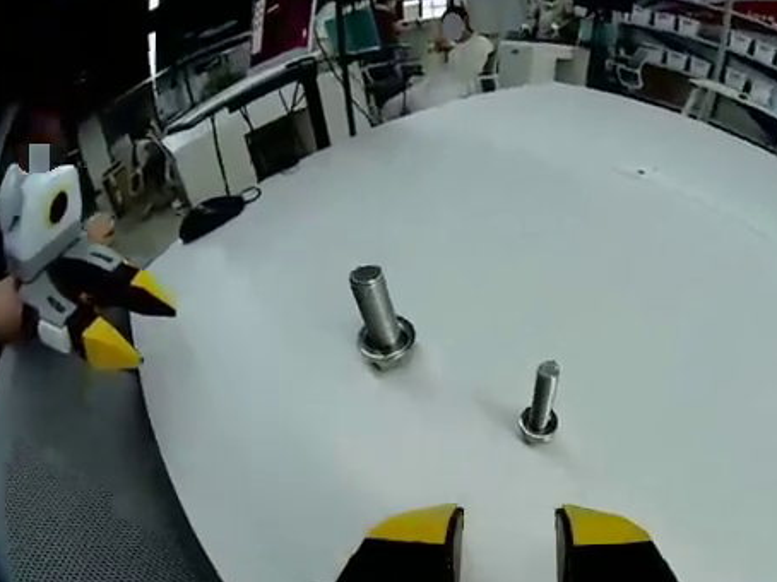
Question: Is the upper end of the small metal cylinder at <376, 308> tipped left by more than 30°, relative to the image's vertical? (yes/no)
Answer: No.

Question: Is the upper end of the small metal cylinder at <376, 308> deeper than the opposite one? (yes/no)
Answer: No.

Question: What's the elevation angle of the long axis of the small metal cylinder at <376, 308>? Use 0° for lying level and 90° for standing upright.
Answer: 88°.

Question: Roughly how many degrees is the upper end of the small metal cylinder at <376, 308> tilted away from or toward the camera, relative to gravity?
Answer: Away from the camera by 2°.

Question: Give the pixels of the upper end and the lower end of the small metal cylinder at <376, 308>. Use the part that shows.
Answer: <362, 266> and <390, 350>

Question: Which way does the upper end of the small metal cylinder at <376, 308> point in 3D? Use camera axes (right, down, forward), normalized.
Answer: x=-0.22, y=-0.76, z=-0.61

